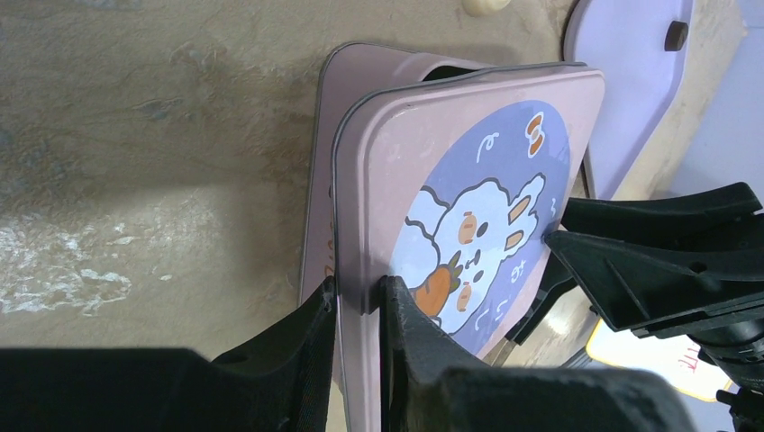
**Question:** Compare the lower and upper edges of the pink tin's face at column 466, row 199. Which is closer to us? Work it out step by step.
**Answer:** Normal (right, down, forward): [0.66, 0.38, -0.64]
Result: Upper.

